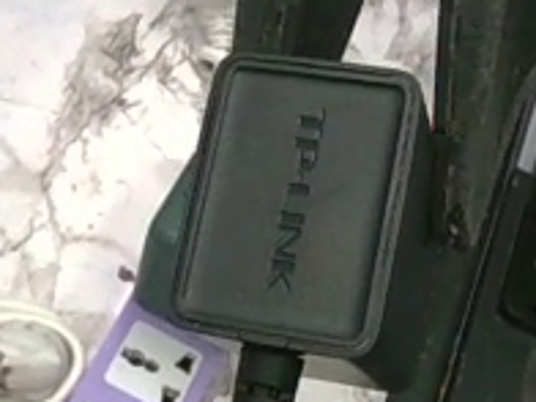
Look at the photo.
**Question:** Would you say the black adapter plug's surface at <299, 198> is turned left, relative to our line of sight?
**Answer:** yes

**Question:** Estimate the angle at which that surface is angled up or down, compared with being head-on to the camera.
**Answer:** up by 16 degrees

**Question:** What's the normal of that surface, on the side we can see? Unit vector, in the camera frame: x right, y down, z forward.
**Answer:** x=-0.18, y=-0.27, z=-0.94

